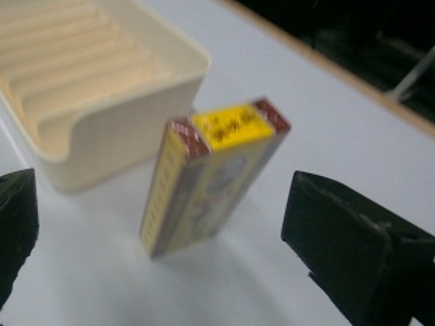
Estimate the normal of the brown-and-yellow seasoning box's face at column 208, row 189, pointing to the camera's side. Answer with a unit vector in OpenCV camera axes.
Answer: (0.50, 0.75, -0.43)
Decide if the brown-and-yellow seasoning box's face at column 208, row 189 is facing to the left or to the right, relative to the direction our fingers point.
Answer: to the right
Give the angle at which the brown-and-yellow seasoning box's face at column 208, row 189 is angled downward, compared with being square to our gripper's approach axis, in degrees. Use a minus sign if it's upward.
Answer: 37
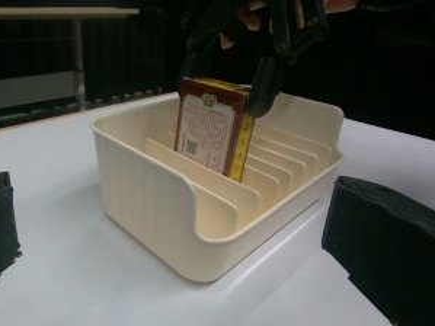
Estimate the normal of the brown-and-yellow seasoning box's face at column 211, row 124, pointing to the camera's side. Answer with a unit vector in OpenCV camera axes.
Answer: (-0.56, 0.17, -0.81)
